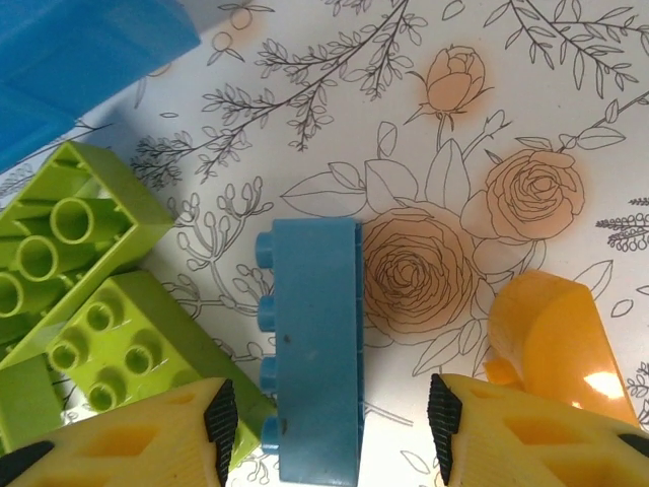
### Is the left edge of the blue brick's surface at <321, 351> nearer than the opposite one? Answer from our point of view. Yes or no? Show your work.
Normal (right, down, forward): (-0.16, 0.08, -0.98)
Result: no

